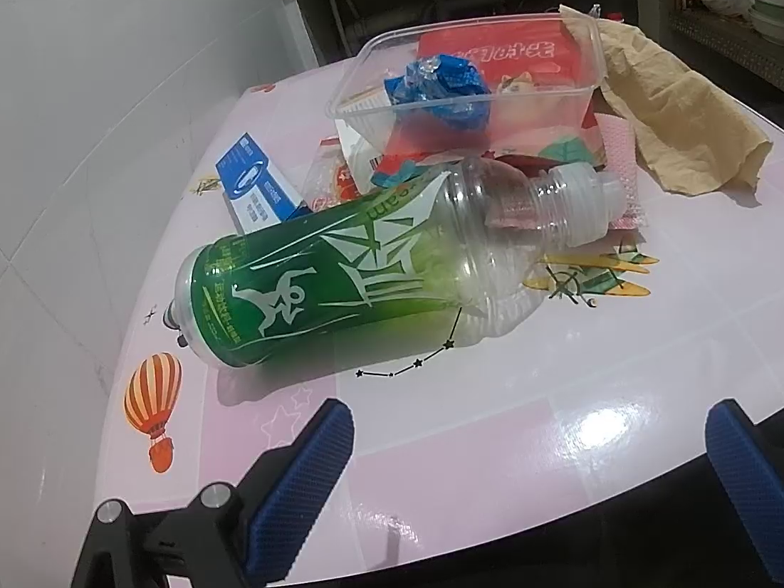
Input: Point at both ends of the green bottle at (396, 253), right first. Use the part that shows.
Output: (623, 191) and (176, 327)
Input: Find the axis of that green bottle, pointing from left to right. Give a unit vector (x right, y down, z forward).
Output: x=0.95, y=-0.29, z=-0.12
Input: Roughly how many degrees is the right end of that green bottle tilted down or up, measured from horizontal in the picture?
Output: up by 17 deg
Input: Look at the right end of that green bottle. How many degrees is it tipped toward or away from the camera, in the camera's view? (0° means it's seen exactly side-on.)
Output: toward the camera by 6 deg
